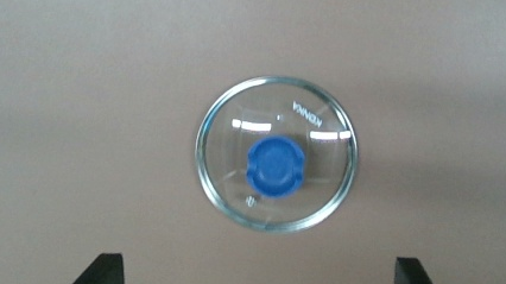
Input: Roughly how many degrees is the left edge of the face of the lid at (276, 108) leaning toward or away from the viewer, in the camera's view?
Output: away by 2 degrees
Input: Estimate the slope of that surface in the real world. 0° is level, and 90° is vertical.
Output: 0 degrees
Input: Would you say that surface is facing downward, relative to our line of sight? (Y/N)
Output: Y
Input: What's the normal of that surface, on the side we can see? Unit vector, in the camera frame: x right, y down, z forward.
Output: (-0.08, 0.22, -0.97)
